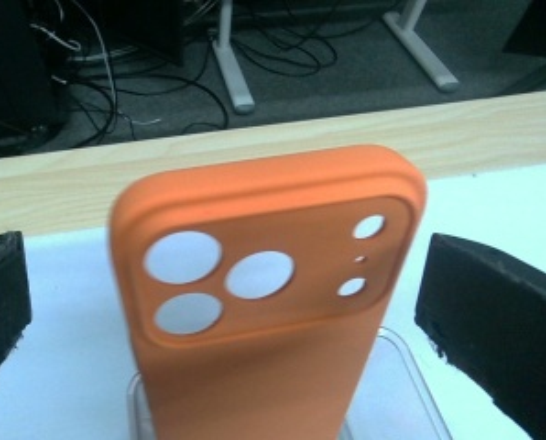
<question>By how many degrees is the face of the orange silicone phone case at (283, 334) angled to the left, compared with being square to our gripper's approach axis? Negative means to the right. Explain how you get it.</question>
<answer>Normal (right, down, forward): [0.32, 0.60, -0.73]
Fingers: [-0.20, -0.32, 0.93]
Result: -10</answer>
